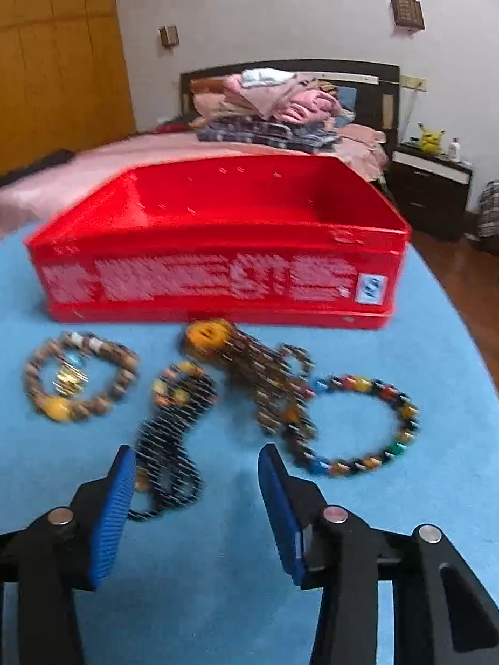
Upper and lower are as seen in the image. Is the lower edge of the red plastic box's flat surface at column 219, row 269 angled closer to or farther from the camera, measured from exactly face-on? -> Farther
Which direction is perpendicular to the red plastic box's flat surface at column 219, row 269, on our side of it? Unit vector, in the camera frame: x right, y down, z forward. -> [-0.06, 0.62, -0.78]
